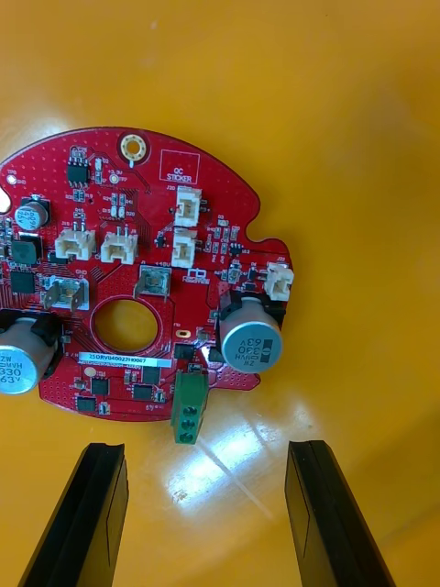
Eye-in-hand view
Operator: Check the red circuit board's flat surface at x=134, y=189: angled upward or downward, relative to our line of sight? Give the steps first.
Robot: Normal (right, down, forward): [0.06, 0.43, -0.90]
Result: Down
